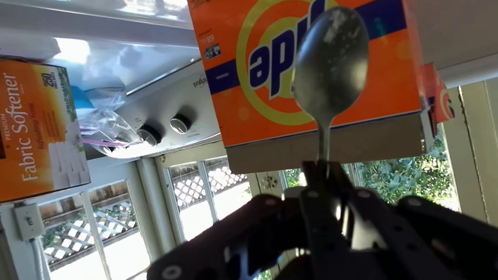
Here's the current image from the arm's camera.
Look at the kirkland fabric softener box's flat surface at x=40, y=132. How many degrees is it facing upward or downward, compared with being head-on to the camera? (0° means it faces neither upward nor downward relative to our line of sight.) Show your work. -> Normal (right, down, forward): (0.84, -0.23, -0.49)
Result: 16 degrees up
